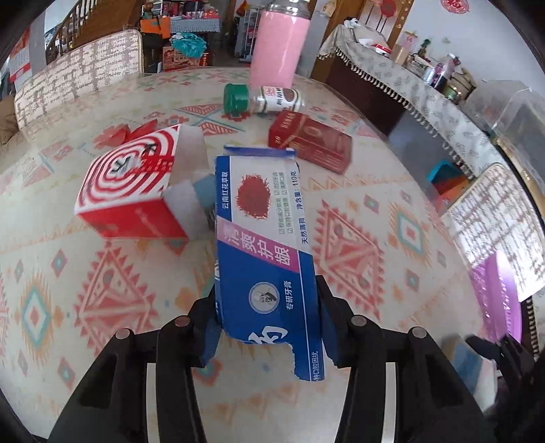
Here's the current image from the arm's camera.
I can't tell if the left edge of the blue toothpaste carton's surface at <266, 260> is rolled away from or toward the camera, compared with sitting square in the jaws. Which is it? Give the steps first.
Normal (right, down, forward): [0.19, -0.31, -0.93]
Line between the fingertips: [1.00, 0.01, 0.02]
Result: Toward the camera.
